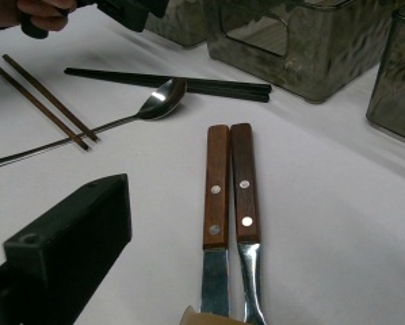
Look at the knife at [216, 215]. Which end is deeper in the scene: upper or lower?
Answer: the upper end
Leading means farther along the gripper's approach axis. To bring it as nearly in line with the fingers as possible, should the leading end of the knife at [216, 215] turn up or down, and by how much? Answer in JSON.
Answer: {"turn": "down", "degrees": 32}
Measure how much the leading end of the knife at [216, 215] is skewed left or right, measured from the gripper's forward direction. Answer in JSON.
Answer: {"direction": "left", "degrees": 2}
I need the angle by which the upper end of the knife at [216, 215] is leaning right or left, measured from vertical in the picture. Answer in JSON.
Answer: {"direction": "right", "degrees": 1}
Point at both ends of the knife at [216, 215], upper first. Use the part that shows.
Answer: [218, 125] and [215, 316]
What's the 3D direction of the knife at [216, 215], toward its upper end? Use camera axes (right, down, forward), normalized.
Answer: (0.05, -0.76, 0.64)
